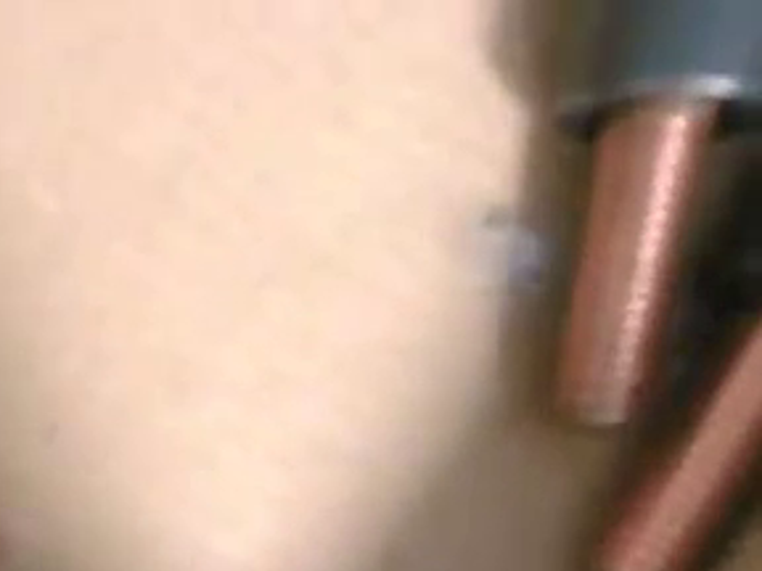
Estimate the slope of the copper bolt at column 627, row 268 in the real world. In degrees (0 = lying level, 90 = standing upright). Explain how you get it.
Ends: upper column 661, row 97; lower column 593, row 426
Axis, lower to upper (right, down, forward): x=0.11, y=-0.99, z=0.04
Up: x=0.32, y=-0.13, z=-0.94
Result: 7°.
